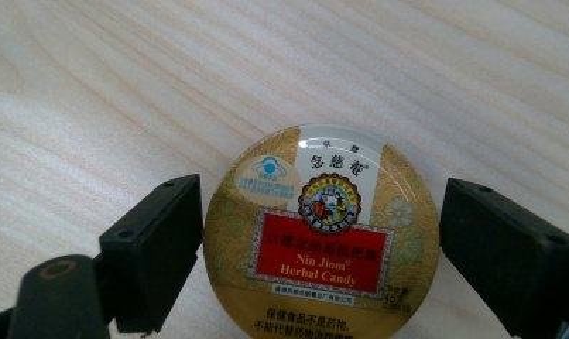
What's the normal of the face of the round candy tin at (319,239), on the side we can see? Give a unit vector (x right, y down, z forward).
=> x=-0.03, y=0.00, z=-1.00
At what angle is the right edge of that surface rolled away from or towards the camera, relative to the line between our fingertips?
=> 1 degree towards.
